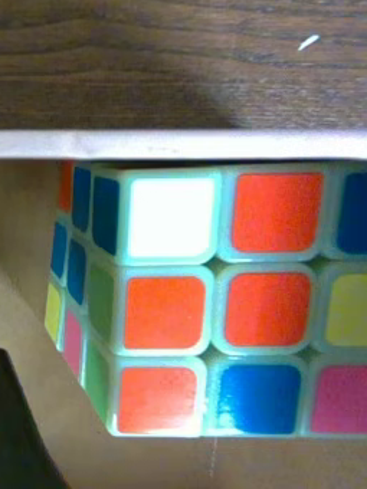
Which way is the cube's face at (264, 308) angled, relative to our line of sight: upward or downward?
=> down
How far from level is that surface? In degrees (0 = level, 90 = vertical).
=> 1 degree
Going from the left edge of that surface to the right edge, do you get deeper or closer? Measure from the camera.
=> deeper
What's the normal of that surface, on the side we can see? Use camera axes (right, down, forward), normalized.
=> (0.44, 0.22, -0.87)
